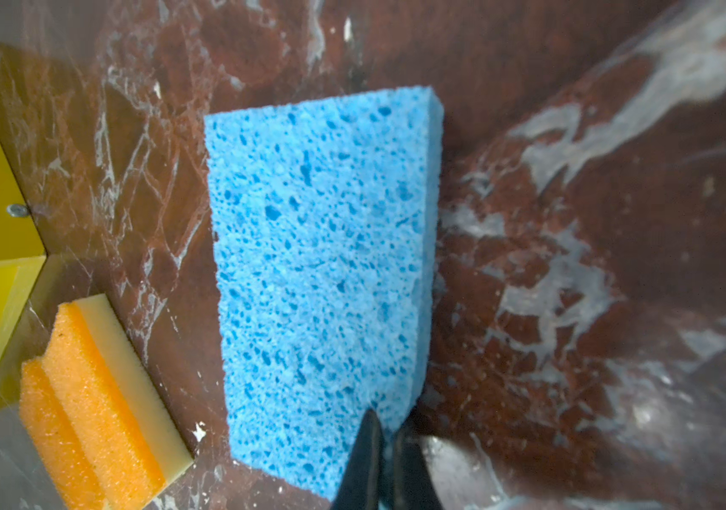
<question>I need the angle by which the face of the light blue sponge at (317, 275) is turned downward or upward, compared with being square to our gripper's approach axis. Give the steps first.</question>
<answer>Normal (right, down, forward): [-0.44, 0.15, -0.89]
Fingers: [0.05, -0.44, 0.89]
Result: 17° up</answer>
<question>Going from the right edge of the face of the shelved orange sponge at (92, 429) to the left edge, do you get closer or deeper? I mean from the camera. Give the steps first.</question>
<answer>Normal (right, down, forward): [-0.49, 0.16, -0.86]
Result: Deeper</answer>
